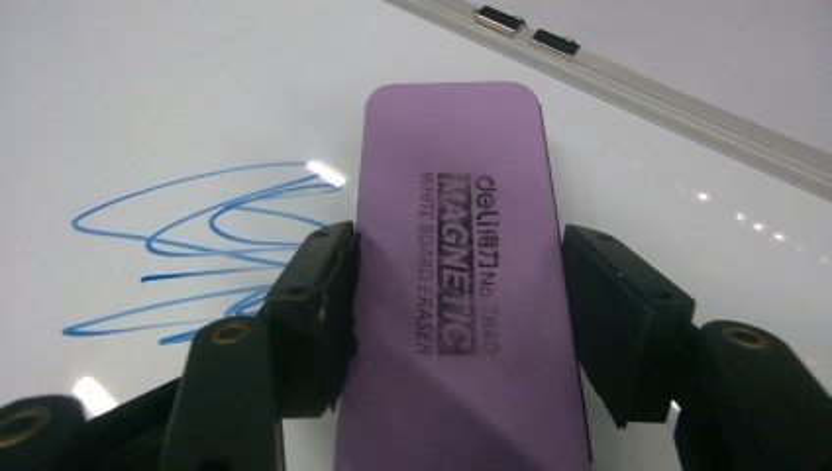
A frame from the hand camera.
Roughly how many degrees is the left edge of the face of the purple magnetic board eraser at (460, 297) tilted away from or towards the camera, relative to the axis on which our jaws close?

away by 3 deg

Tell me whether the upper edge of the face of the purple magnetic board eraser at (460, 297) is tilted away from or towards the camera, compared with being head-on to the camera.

away

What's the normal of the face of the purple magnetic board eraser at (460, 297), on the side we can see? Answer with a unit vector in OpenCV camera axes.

x=-0.04, y=-0.37, z=-0.93

